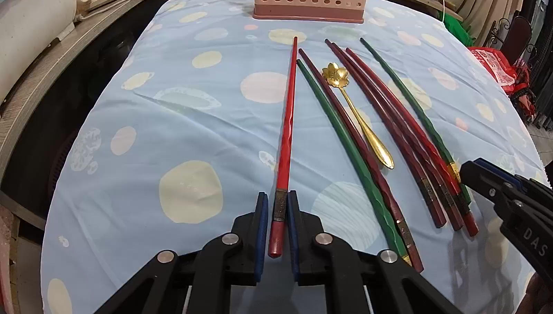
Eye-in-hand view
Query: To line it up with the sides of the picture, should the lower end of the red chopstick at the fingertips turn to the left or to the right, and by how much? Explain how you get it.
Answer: Ends: lower column 274, row 258; upper column 295, row 37
Result: Turn it 6 degrees to the right
